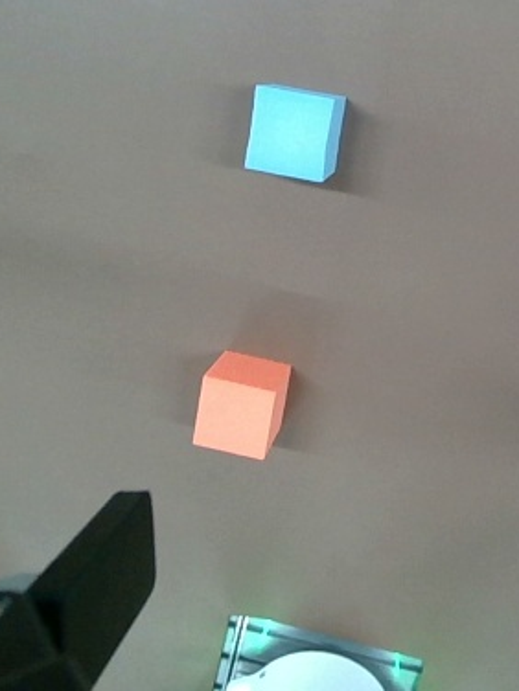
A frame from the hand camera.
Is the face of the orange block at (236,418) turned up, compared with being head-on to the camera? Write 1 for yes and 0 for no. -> 0
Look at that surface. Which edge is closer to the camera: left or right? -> Right.
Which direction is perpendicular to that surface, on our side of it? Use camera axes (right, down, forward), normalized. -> [-0.23, 0.32, -0.92]
